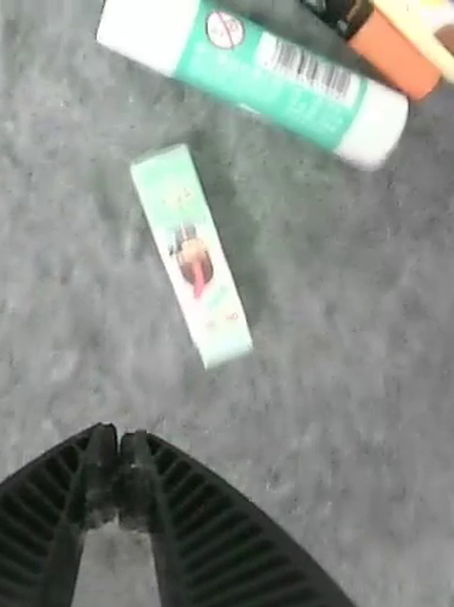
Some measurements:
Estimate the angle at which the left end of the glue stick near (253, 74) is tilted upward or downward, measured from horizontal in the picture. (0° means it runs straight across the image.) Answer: Upward by 23°
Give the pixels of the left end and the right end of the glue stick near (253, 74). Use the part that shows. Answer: (103, 10) and (400, 136)
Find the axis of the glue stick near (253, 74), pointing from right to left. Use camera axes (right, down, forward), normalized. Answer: [-0.92, -0.34, -0.19]
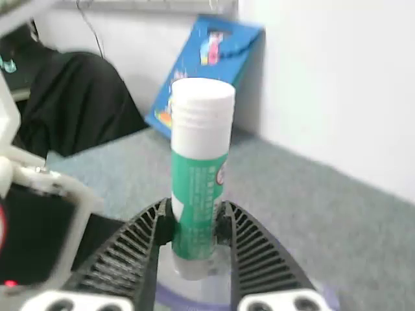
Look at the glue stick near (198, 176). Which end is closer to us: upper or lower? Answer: The upper end
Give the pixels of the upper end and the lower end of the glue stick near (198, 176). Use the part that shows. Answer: (203, 78) and (192, 279)
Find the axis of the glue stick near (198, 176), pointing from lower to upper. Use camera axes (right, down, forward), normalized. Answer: [0.06, -0.88, -0.47]
